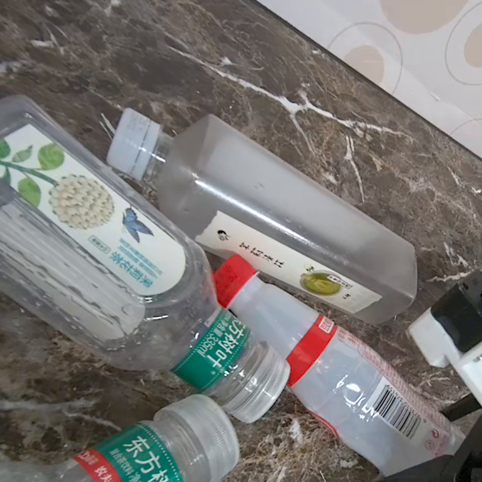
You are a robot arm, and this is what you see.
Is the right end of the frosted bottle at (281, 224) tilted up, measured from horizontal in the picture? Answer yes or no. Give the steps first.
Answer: Ends: right (412, 300); left (117, 127)
Result: no
